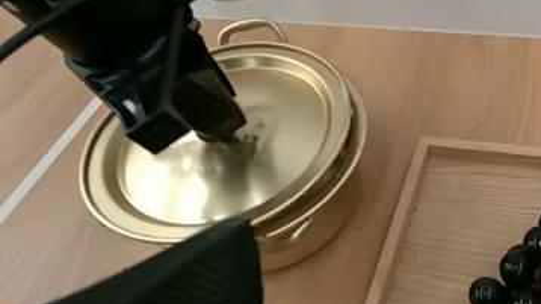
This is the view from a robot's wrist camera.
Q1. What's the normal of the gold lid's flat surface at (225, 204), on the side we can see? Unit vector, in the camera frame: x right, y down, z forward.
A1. (-0.33, -0.59, -0.73)

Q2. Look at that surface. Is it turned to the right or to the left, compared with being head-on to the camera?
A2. to the left

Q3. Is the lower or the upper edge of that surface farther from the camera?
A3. the upper edge

